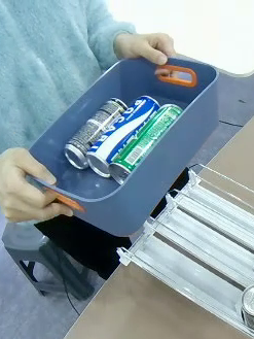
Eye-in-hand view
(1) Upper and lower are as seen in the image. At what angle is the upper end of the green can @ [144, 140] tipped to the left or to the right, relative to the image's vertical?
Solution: To the right by 40 degrees.
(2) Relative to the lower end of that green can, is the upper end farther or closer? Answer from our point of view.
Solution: Farther.
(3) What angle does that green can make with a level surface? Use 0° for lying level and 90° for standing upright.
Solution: 3 degrees.
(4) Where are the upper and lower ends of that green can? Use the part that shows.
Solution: [176, 104] and [113, 178]
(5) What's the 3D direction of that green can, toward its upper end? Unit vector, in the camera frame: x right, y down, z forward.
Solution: [0.58, -0.73, 0.35]
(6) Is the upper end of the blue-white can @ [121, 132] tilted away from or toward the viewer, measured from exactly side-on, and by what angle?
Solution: Away from the viewer by 23 degrees.
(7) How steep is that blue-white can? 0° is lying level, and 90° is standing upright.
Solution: 3 degrees.
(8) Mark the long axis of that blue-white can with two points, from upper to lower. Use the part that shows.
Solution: [154, 98] and [90, 167]
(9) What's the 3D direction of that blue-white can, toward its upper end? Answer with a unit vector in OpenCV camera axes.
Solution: [0.61, -0.72, 0.33]
